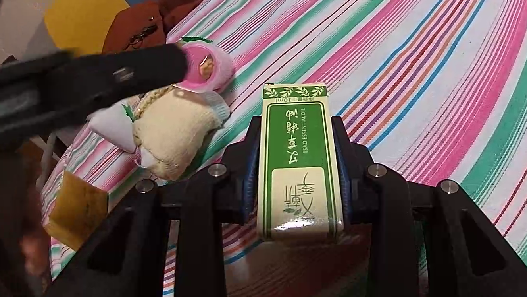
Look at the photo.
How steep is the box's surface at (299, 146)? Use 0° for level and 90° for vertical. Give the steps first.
Normal (right, down, forward): [-0.15, -0.49, -0.86]
Up: [-0.53, -0.39, -0.75]
Result: 24 deg

